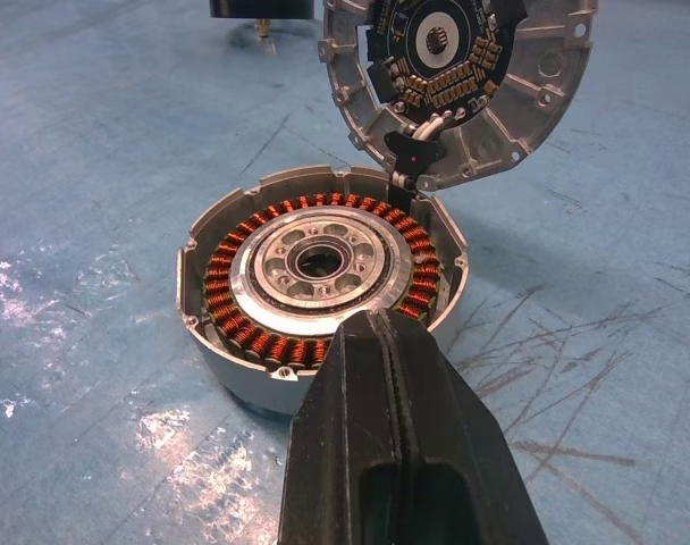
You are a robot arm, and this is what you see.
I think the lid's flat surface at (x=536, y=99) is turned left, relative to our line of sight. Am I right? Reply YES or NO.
YES
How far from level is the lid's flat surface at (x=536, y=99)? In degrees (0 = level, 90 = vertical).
74 degrees
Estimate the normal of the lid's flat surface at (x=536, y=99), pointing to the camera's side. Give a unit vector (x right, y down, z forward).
x=-0.70, y=0.31, z=-0.64
